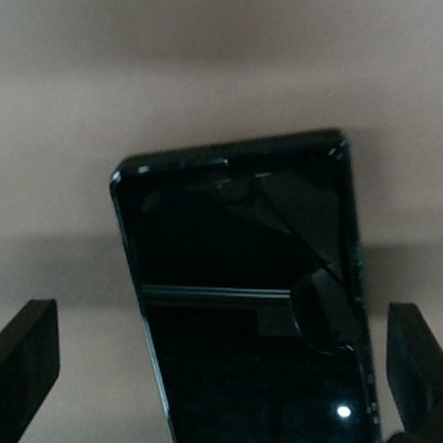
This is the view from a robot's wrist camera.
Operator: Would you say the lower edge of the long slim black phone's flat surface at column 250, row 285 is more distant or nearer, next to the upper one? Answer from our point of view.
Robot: more distant
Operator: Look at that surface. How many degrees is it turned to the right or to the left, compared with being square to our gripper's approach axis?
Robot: 2° left
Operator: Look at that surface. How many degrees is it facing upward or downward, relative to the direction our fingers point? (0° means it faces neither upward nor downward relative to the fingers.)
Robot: 12° down
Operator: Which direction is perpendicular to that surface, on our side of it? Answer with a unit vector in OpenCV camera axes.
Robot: (-0.10, 0.48, -0.87)
